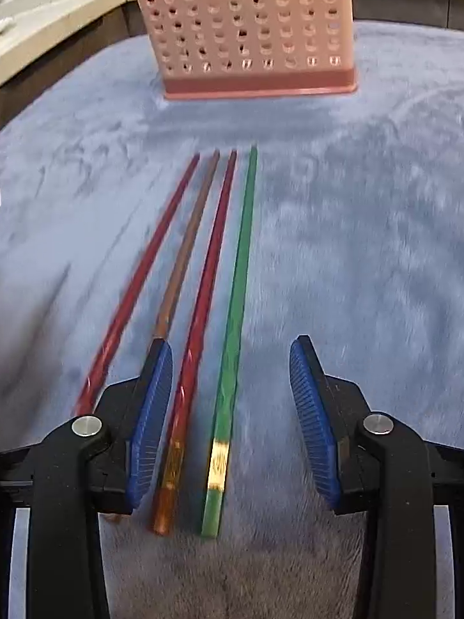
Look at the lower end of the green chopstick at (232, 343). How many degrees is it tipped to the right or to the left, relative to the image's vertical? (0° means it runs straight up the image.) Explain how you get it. Ends: lower (209, 537); upper (254, 145)
Result: 7 degrees to the left
